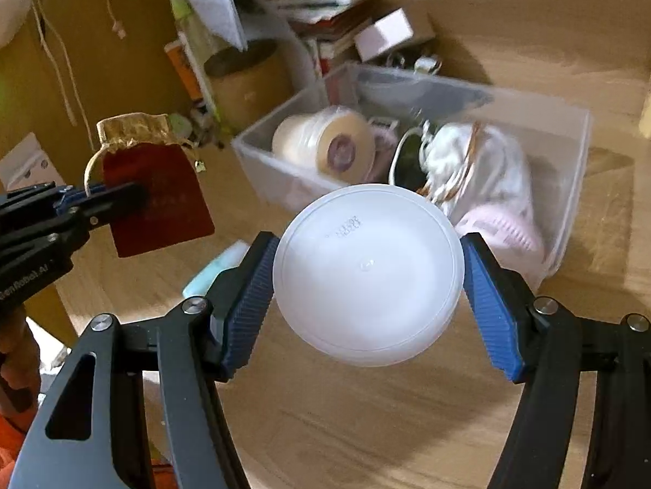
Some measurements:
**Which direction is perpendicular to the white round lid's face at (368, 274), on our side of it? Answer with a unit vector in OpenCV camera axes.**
x=-0.25, y=-0.43, z=-0.87

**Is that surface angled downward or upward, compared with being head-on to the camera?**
Up

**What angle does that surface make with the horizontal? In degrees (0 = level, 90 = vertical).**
12 deg

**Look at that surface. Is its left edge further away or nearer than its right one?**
Further away

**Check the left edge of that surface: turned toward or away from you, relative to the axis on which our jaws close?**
Away

